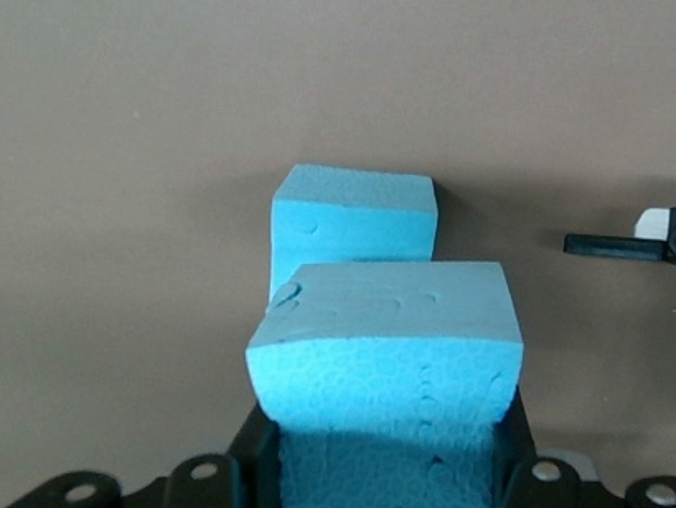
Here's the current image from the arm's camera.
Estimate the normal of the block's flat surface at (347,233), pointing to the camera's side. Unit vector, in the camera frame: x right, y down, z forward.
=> x=-0.06, y=0.23, z=-0.97
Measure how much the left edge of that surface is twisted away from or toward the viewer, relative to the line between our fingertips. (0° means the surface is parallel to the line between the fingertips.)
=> Toward the viewer by 5°.
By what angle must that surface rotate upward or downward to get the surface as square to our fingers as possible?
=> Turn it upward by 2°.
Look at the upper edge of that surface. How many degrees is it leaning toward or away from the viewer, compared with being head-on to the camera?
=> Toward the viewer by 12°.
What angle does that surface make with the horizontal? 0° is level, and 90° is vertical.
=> 6°.
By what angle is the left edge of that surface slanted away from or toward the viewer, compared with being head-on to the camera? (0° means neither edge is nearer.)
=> Away from the viewer by 3°.
